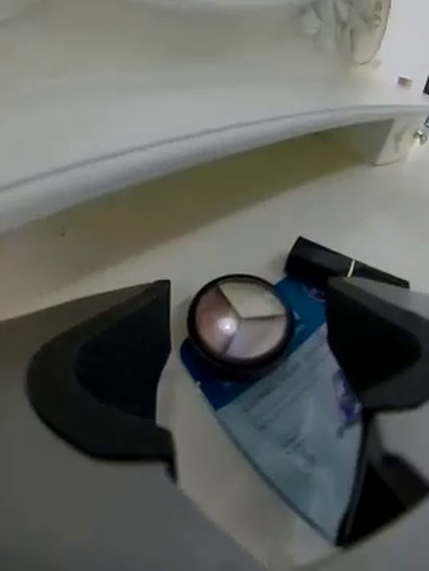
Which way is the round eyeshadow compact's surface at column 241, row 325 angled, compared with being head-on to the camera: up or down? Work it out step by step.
Normal (right, down, forward): x=0.02, y=-0.48, z=-0.88
Result: up
